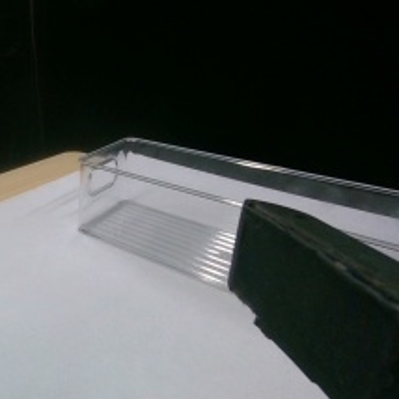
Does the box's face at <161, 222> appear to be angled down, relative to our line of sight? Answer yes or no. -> yes
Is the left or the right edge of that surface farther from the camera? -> left
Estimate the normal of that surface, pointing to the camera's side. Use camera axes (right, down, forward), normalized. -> x=-0.35, y=0.34, z=-0.87
